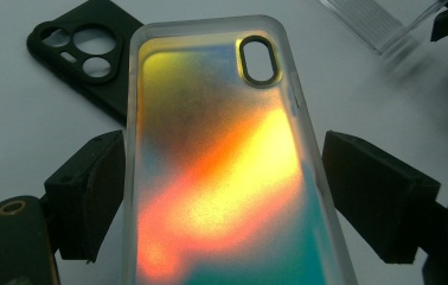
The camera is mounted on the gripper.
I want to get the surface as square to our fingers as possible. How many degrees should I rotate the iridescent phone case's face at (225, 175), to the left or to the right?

Turn it to the right by 4°.

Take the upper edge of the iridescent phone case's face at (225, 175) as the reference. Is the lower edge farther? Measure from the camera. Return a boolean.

False

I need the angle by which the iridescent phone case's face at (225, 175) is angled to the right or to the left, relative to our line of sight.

To the right by 3°.

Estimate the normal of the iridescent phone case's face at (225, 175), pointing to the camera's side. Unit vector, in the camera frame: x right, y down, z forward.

(0.04, -0.32, -0.95)

